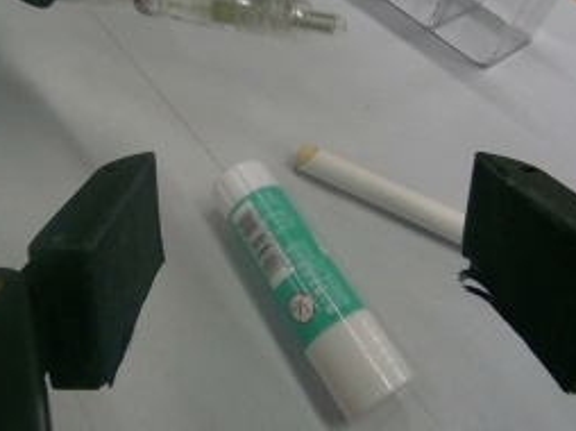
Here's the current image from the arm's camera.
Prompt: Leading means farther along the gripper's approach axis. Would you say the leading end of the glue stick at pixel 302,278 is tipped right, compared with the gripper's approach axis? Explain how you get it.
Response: Ends: upper 230,168; lower 382,401
Axis, lower to upper (right, down, forward): (-0.52, -0.76, 0.40)
Fingers: (-0.04, -0.42, 0.91)
Result: nope

